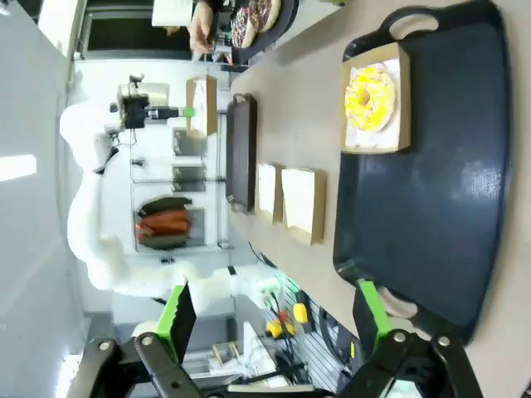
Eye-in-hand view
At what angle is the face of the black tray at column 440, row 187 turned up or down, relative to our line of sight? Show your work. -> Normal (right, down, forward): x=-0.93, y=0.03, z=-0.38
Result: 0°.
